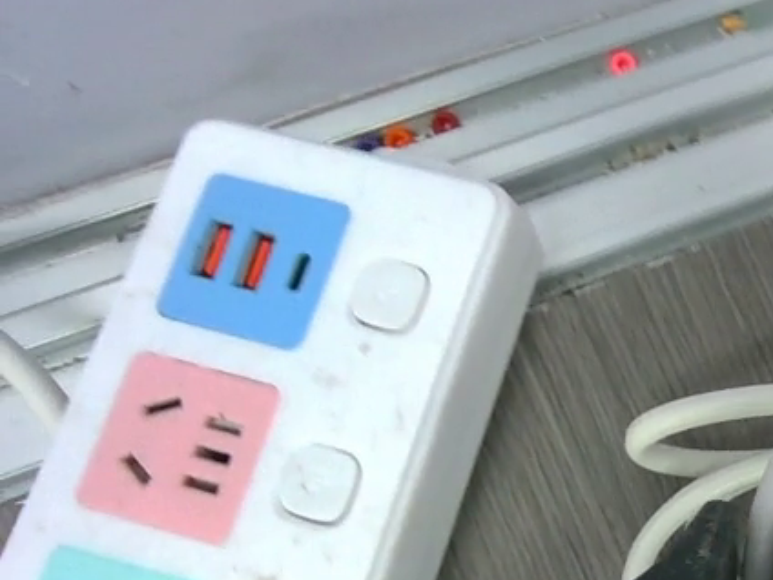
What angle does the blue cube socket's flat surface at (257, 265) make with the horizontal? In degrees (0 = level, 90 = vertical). 11°.
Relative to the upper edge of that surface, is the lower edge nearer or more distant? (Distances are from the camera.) Nearer.
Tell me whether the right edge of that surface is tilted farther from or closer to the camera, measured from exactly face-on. Closer.
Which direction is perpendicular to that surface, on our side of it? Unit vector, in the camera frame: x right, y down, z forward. [-0.41, -0.32, -0.85]
